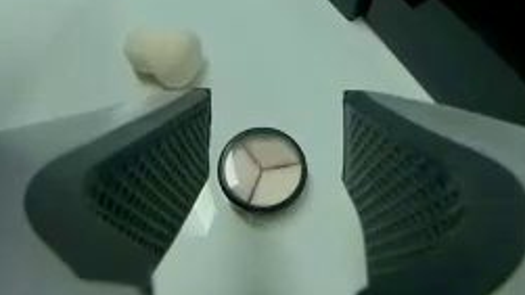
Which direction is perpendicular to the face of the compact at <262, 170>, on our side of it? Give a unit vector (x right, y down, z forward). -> [0.05, -0.27, -0.96]
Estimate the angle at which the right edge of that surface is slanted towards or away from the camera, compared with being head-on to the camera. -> Away by 3°.
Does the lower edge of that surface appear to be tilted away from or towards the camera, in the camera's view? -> Towards.
